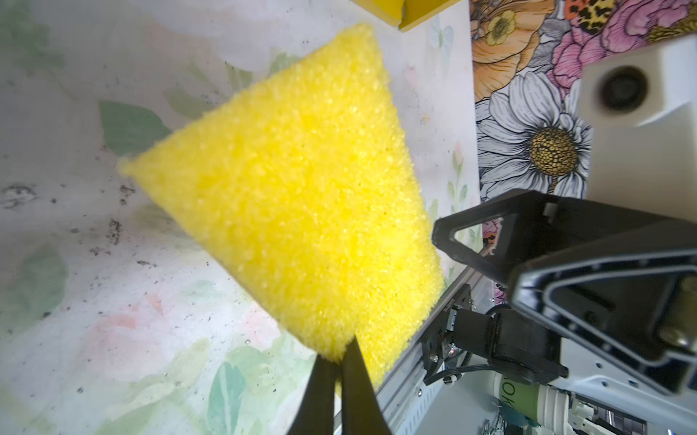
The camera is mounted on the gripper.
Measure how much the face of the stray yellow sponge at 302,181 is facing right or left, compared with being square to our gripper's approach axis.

right by 40 deg

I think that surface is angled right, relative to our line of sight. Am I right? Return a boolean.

true

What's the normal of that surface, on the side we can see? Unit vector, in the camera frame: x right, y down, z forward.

(0.67, 0.15, -0.73)

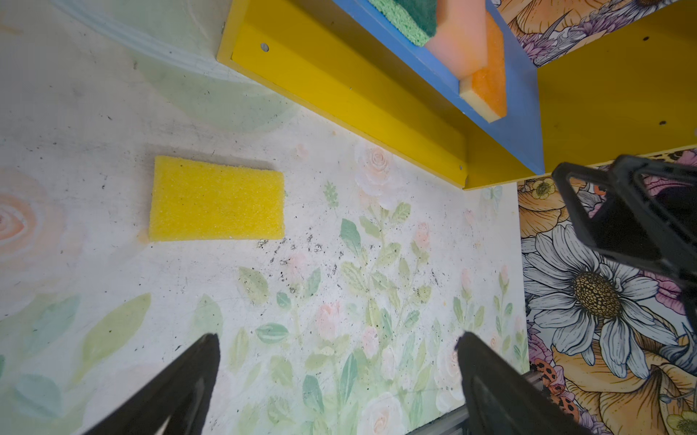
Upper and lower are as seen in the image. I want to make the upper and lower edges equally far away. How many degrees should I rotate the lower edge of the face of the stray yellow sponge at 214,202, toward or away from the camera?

turn it away from the camera by 8 deg

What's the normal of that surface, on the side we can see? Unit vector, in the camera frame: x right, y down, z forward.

(0.62, -0.09, -0.78)

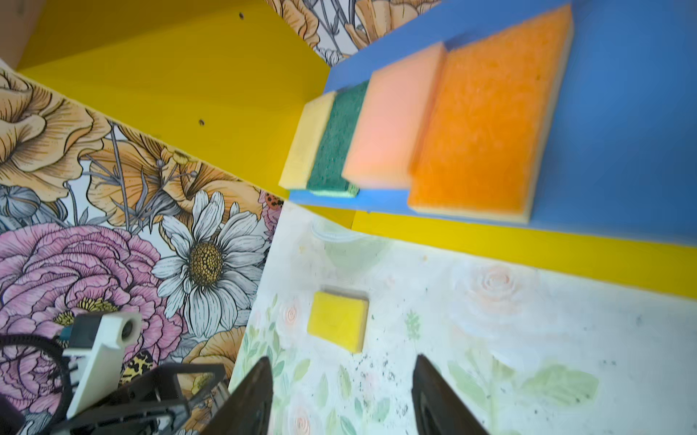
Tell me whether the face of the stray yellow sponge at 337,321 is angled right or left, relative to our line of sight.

left

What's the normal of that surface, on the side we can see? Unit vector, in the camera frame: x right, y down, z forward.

(-0.67, -0.31, -0.68)

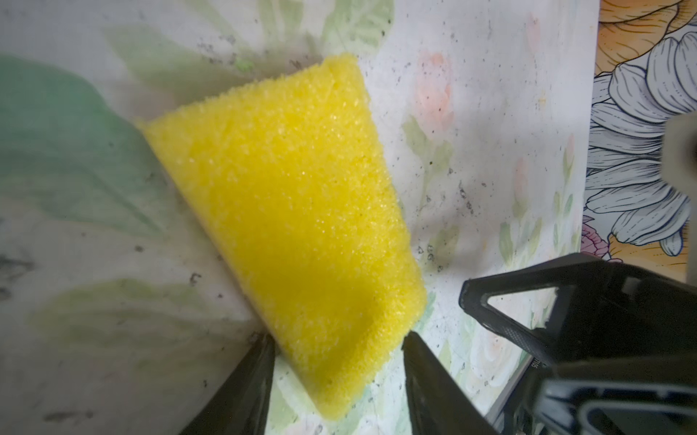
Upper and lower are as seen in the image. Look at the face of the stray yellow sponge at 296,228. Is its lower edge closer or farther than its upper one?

farther

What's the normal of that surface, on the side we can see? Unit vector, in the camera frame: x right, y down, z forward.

(0.47, 0.15, -0.87)

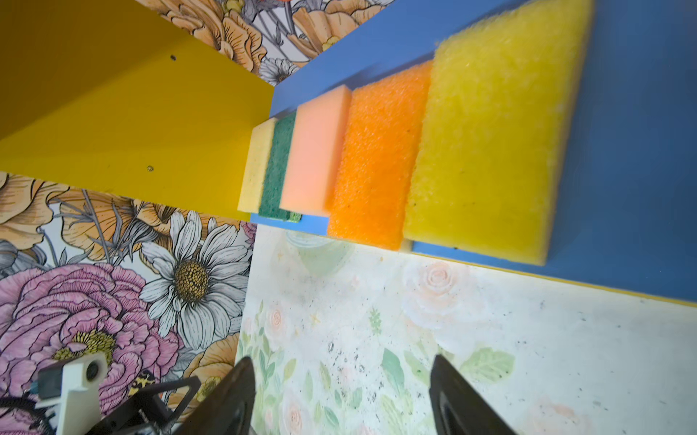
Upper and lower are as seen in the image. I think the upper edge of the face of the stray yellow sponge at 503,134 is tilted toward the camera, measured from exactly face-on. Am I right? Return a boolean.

false

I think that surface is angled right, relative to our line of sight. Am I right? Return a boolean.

false

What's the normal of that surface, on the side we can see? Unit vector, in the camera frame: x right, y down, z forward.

(-0.70, -0.19, -0.69)

